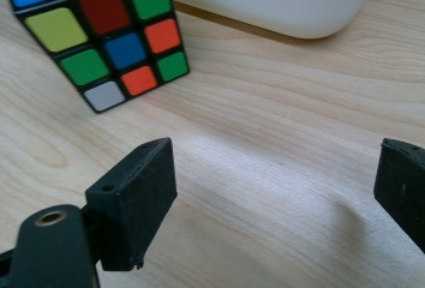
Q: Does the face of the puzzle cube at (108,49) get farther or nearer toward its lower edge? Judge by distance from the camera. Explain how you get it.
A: Normal (right, down, forward): (0.49, 0.70, -0.51)
Result: farther
